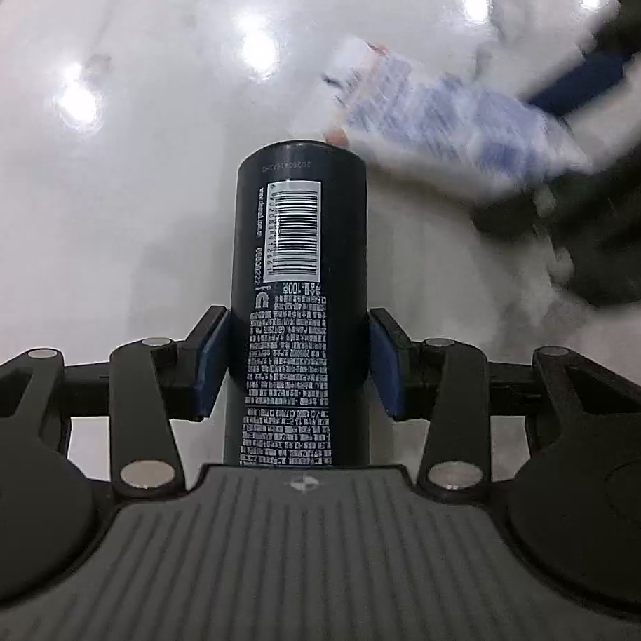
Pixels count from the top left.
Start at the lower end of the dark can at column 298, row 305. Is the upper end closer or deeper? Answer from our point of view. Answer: deeper
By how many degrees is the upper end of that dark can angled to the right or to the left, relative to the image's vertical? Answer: 1 degree left
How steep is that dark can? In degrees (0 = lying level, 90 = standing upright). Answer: 1 degree
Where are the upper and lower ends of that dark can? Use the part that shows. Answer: column 296, row 140 and column 301, row 468
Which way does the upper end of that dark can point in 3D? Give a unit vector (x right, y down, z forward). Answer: (-0.03, -0.99, 0.16)
